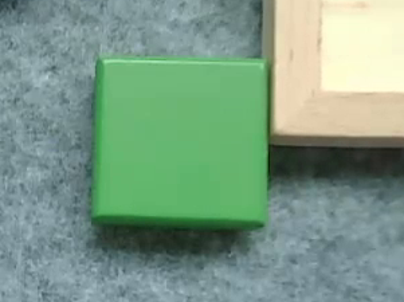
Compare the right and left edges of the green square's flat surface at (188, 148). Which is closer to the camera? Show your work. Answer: Normal (right, down, forward): (0.22, -0.22, -0.95)
Result: The left edge
